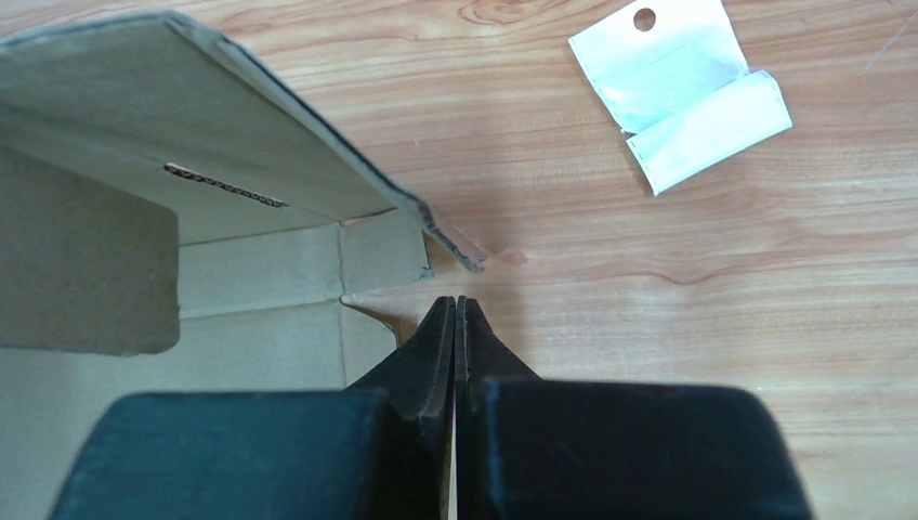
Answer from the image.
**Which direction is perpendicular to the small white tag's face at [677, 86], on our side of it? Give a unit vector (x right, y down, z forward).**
(-0.14, -0.06, -0.99)

